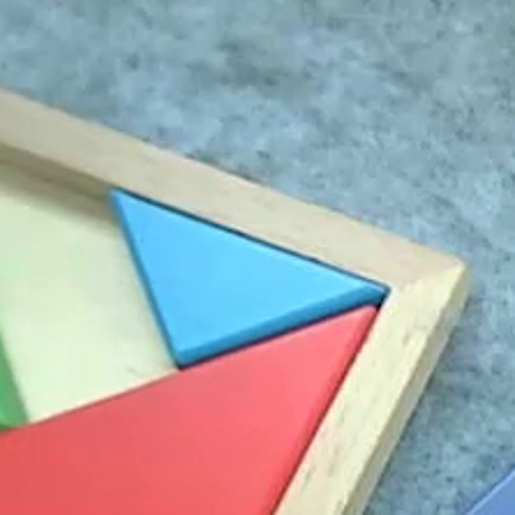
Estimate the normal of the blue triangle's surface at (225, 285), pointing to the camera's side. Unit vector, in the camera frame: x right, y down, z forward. x=-0.23, y=-0.56, z=-0.80
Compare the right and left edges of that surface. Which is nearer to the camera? Right
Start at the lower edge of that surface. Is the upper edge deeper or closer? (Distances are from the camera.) Deeper
